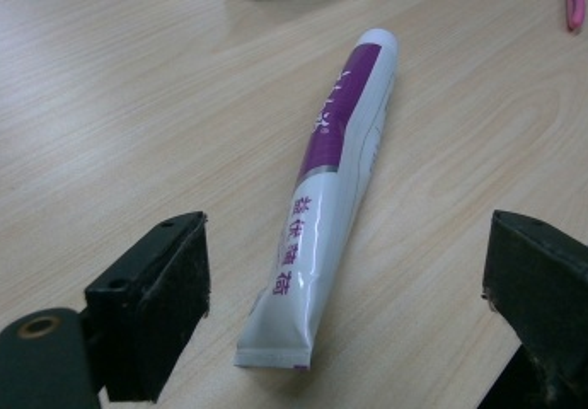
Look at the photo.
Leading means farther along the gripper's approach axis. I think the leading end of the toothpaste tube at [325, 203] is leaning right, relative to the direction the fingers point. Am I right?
yes
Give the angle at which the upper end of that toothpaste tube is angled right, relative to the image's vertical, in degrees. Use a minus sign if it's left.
18
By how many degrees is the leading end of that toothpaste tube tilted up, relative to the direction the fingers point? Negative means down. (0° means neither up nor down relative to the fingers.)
34
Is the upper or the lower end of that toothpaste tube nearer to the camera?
the lower end
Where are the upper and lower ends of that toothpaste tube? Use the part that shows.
[382, 29] and [269, 376]
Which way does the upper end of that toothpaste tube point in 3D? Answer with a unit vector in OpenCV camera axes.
[0.30, -0.77, 0.56]
